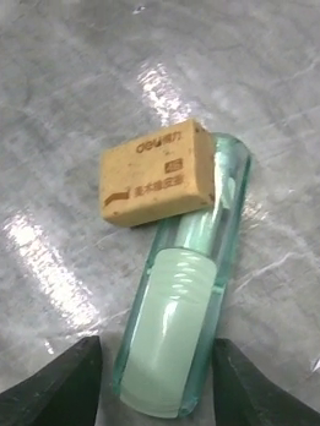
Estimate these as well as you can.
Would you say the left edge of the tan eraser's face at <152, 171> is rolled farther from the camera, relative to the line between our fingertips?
yes
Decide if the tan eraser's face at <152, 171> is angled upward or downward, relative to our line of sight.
up
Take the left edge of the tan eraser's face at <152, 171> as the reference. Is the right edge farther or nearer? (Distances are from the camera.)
nearer
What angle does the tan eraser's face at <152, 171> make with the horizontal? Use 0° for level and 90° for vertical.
28 deg
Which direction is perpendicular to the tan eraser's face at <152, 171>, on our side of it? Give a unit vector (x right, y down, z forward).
[-0.55, -0.26, -0.80]
